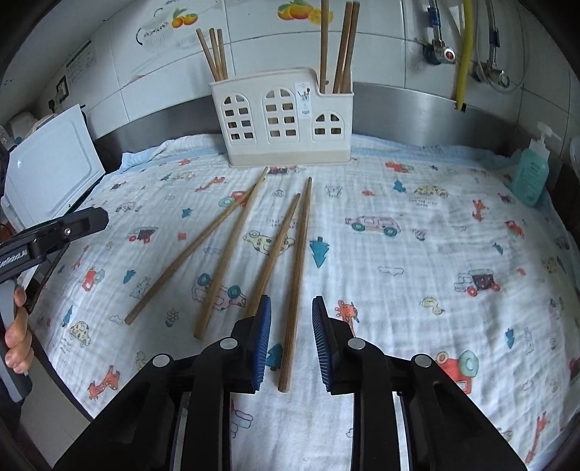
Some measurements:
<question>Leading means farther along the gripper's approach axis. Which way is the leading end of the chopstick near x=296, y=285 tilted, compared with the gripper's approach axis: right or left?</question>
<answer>right</answer>
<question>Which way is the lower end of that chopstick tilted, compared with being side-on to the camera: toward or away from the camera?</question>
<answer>toward</answer>
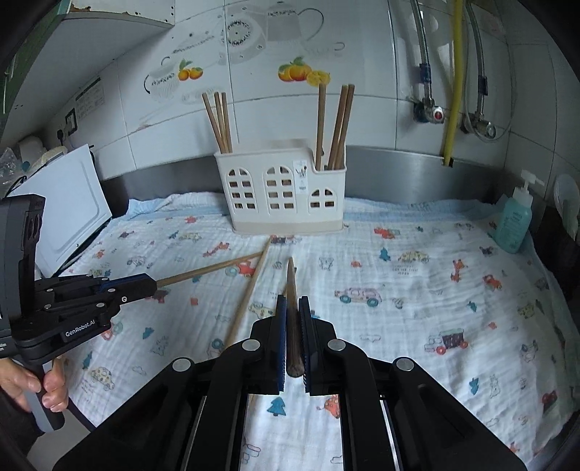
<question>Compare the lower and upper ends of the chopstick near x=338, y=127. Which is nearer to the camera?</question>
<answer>upper</answer>
